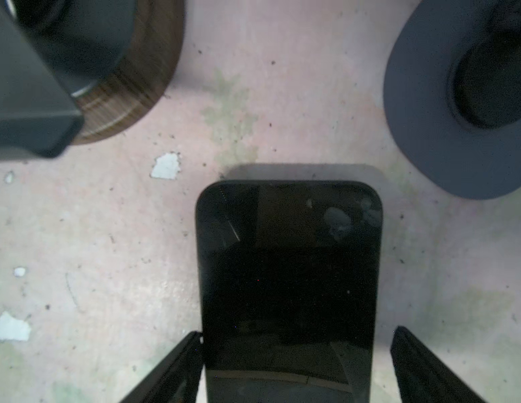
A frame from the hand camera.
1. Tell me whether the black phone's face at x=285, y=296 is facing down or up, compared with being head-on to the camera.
down
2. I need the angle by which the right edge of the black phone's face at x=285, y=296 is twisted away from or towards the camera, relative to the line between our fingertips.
2 deg away from the camera
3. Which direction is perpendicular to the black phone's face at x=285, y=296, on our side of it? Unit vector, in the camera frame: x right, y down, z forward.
[-0.11, 0.10, -0.99]
